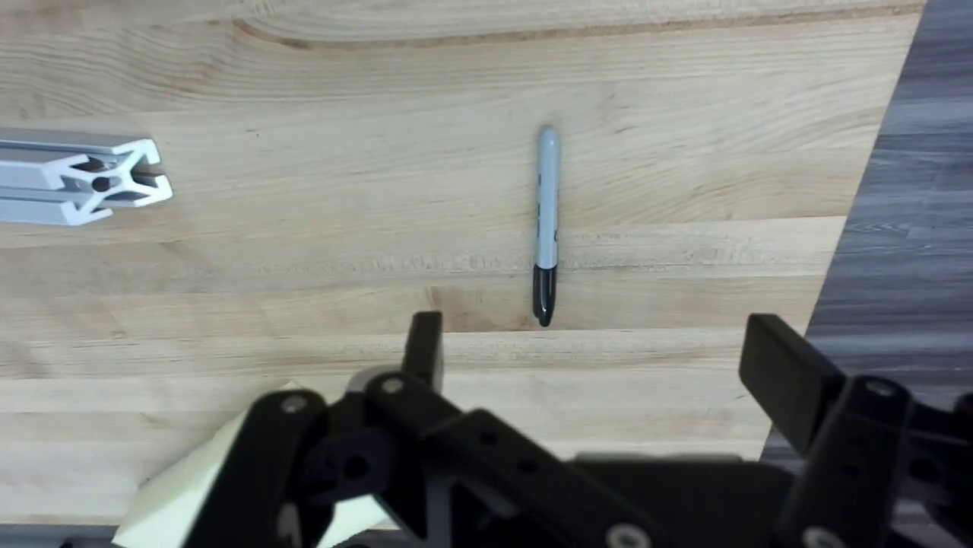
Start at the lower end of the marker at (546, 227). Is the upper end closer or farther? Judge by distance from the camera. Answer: Closer
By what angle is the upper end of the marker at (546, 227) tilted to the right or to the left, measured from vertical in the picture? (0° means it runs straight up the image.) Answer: To the right by 2°
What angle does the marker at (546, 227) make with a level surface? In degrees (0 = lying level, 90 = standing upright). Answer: 2°
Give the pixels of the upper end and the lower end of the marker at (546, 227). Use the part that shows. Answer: (549, 125) and (543, 326)
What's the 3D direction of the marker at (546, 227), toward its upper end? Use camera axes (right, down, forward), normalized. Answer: [-0.04, -0.81, -0.58]
